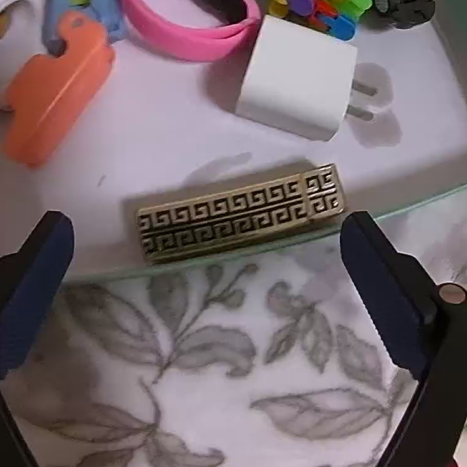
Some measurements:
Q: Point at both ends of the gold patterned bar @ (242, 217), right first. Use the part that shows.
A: (341, 187) and (140, 242)
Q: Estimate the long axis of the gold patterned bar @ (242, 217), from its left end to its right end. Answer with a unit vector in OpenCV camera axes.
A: (0.96, -0.26, 0.08)
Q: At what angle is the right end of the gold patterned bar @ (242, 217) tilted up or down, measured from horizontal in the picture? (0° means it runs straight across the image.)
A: up by 16 deg
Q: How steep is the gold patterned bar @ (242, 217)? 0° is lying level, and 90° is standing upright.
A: 1 deg
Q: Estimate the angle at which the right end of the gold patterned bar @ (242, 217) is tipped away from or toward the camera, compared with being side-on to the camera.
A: away by 7 deg
